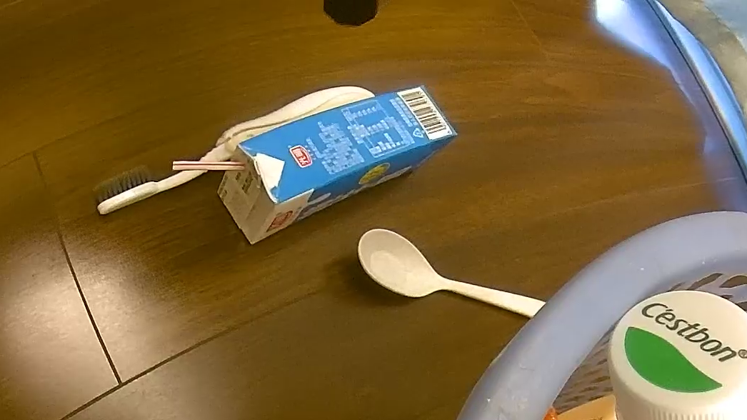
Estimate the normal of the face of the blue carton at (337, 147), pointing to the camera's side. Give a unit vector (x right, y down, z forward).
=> x=0.42, y=-0.34, z=-0.84
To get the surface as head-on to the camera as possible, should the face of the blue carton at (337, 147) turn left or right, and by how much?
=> turn it 24° left
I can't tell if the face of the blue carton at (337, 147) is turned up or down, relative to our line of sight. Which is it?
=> up
